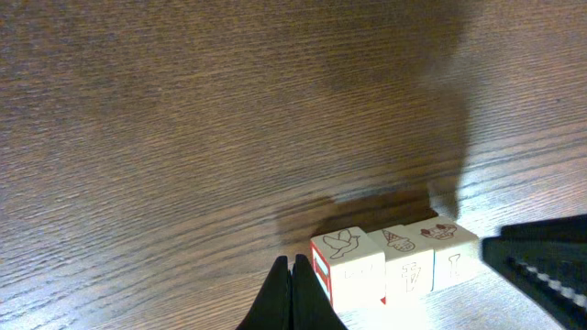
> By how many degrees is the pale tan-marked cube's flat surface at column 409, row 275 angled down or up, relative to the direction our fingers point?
13° up
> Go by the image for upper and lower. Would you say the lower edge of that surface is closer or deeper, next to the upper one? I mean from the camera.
Deeper
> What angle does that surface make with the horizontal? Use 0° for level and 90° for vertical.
1°
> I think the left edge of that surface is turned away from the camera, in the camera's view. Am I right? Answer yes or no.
No
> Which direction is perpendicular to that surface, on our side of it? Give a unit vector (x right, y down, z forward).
[0.27, 0.22, -0.94]
